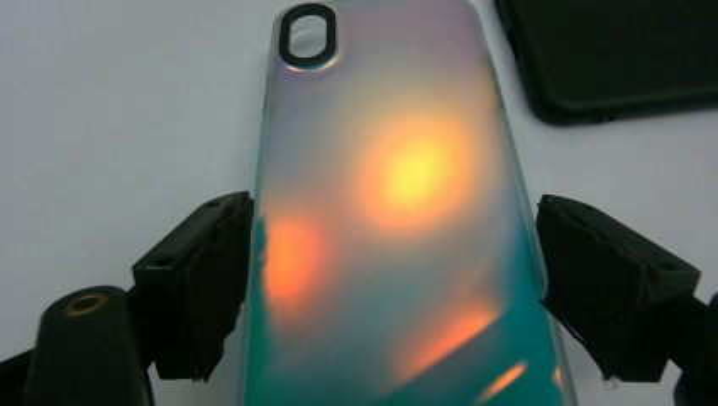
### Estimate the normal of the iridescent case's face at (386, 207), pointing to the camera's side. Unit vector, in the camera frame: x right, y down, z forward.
(-0.03, -0.41, -0.91)

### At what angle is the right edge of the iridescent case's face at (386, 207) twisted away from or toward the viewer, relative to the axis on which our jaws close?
Toward by 2°.

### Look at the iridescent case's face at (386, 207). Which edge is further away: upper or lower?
Upper.

